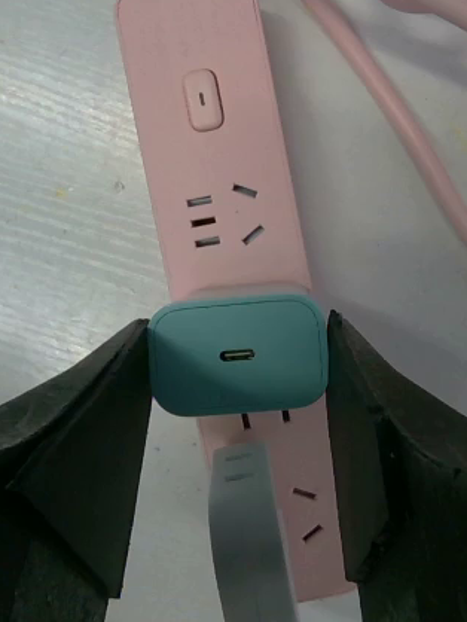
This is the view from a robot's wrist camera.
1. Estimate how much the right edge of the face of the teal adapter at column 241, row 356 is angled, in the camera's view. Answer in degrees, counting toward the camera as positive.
4
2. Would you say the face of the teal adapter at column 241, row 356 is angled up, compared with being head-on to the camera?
no
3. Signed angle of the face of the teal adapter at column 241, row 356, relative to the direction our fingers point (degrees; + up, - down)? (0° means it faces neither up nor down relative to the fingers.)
42
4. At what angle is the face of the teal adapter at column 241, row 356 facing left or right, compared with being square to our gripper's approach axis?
left by 1 degree
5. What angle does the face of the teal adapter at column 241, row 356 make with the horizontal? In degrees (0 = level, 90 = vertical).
3 degrees
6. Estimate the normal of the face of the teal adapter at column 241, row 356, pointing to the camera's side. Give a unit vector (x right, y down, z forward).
[-0.07, 0.23, -0.97]
